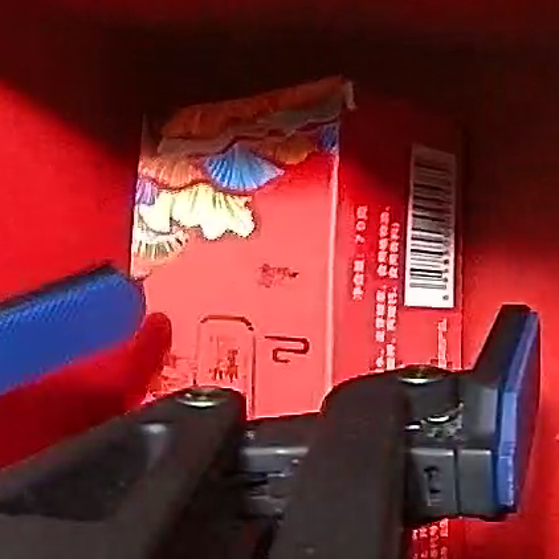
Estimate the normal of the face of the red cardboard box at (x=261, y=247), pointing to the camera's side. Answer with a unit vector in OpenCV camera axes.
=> (-0.76, -0.06, -0.64)
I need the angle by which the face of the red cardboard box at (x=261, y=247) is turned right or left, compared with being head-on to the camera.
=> 51° left
